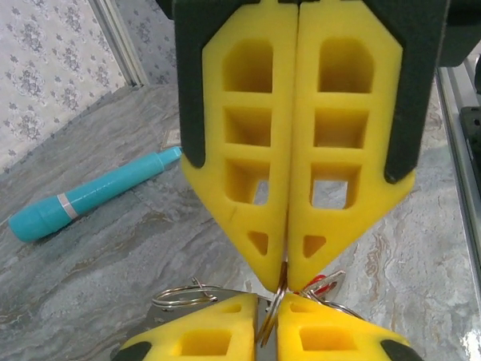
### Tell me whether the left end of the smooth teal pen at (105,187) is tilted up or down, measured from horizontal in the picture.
down

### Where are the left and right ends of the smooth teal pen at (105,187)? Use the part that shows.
(14,233) and (180,149)

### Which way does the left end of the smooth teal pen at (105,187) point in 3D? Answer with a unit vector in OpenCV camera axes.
x=-0.78, y=0.48, z=-0.40

